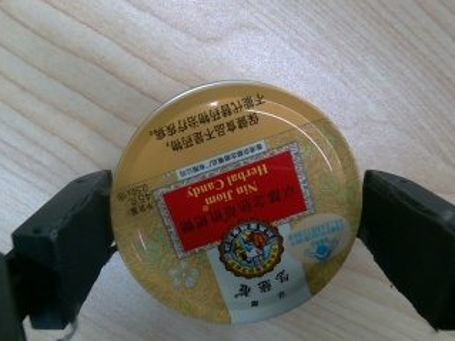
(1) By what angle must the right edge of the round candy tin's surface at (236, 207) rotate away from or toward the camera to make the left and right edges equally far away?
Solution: turn it 7° toward the camera
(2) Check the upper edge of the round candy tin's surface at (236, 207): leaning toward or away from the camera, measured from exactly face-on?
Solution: toward the camera
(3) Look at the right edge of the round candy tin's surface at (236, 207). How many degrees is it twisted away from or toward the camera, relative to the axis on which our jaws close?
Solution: 2° away from the camera
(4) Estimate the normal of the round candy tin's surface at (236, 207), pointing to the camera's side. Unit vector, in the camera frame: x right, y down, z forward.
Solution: x=0.10, y=0.19, z=-0.98
